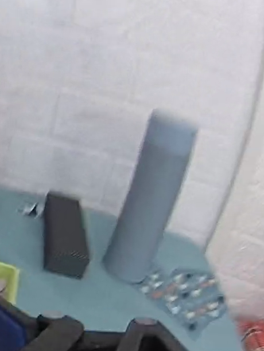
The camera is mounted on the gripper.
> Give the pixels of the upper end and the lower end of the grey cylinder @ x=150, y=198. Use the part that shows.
x=177, y=117 and x=117, y=277
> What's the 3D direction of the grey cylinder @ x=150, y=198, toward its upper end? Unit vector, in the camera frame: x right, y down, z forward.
[0.33, -0.90, -0.27]
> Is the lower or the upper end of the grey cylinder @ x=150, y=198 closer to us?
upper
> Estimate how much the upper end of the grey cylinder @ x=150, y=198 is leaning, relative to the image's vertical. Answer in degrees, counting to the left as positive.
-20
